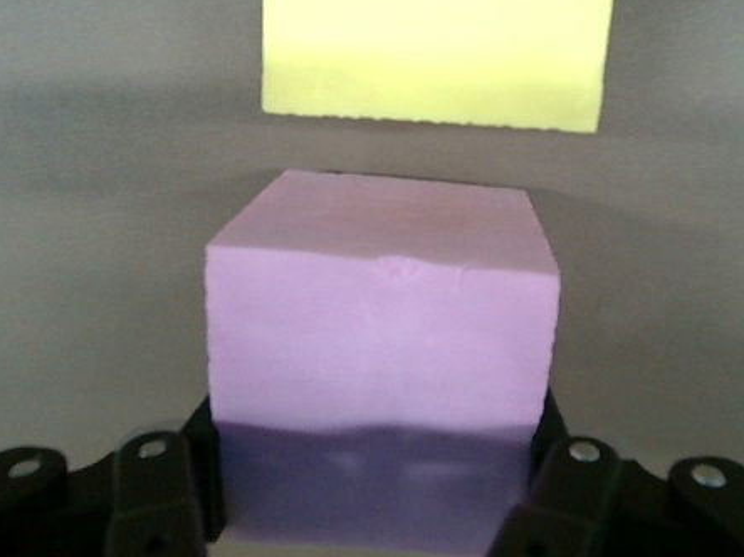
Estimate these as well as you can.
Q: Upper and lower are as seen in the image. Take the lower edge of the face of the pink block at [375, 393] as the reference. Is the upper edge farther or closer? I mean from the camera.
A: closer
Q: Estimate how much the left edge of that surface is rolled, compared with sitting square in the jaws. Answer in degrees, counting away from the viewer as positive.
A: 1
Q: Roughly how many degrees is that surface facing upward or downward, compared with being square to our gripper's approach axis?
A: 10° down
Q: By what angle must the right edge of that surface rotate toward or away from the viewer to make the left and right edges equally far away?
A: turn it 6° away from the viewer
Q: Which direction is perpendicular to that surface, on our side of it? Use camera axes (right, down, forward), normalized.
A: (-0.10, 0.42, -0.90)
